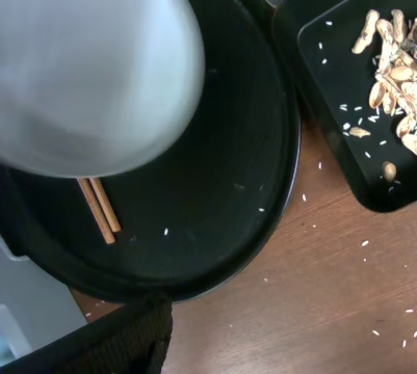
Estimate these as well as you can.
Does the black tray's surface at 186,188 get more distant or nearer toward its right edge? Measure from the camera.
nearer

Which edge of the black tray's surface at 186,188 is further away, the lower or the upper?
the lower edge

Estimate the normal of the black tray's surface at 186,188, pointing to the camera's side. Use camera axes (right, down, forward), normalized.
x=-0.49, y=0.13, z=-0.86

